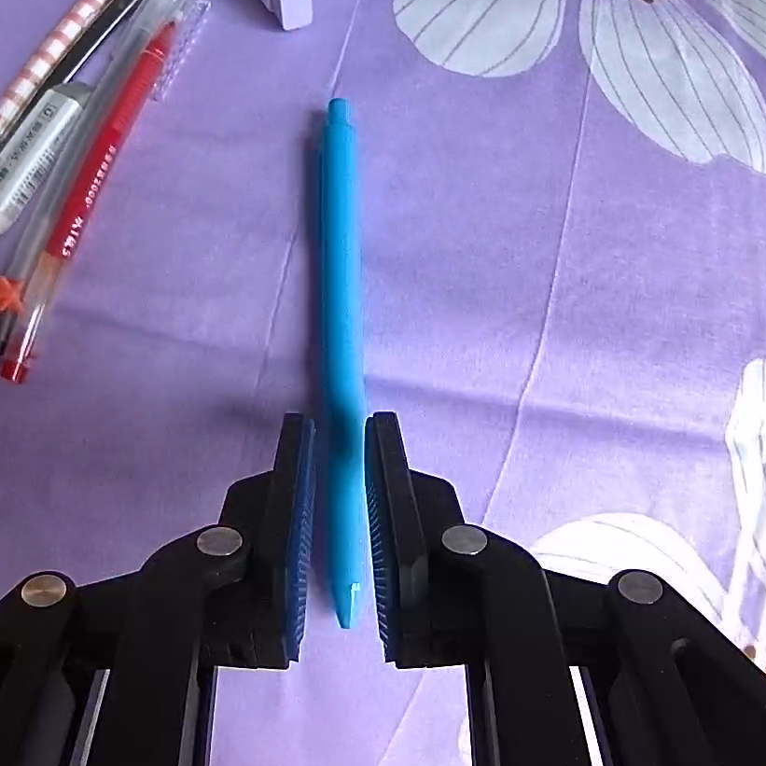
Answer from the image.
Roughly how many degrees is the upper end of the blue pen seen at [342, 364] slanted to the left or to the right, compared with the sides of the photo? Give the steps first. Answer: Ends: upper [335, 99]; lower [349, 628]
Result: Left by 2 deg
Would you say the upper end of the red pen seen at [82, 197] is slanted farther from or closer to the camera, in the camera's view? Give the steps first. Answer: Ends: upper [174, 22]; lower [9, 380]
Axis, lower to upper (right, down, forward): (0.27, -0.95, 0.15)
Result: Farther
